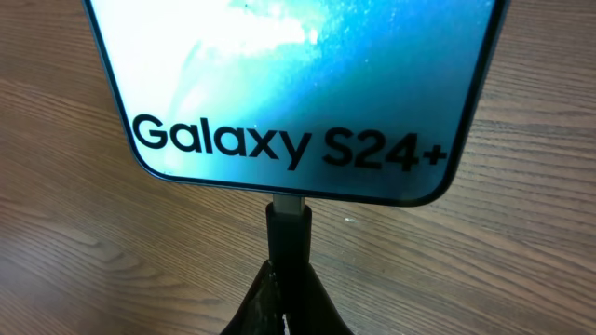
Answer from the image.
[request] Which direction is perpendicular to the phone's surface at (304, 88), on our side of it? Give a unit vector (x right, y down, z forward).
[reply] (-0.13, 0.47, -0.87)
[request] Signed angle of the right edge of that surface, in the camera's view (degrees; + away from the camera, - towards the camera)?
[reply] -6
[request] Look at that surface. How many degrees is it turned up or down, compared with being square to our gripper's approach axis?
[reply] down by 4 degrees
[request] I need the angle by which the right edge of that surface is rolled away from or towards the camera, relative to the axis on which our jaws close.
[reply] towards by 7 degrees
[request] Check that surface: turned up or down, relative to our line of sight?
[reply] down
